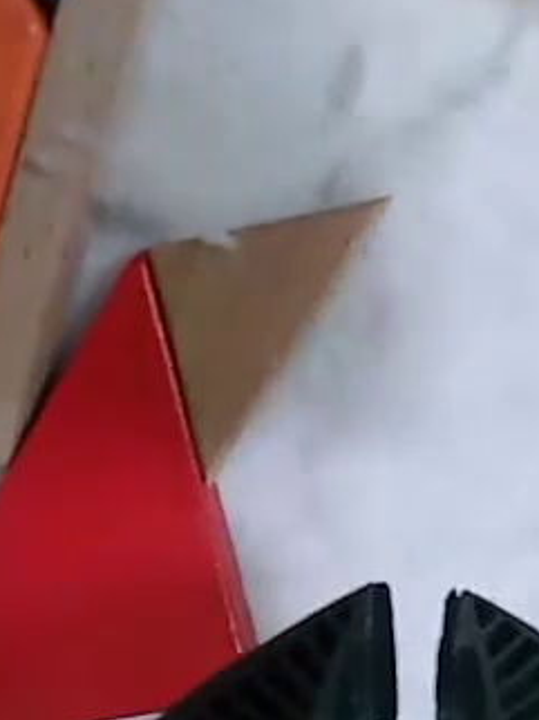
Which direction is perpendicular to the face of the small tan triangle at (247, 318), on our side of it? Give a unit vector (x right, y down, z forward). [-0.07, 0.15, -0.99]
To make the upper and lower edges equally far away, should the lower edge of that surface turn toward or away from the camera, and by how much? turn it 6° toward the camera
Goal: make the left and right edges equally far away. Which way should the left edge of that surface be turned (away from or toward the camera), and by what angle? turn it 5° toward the camera
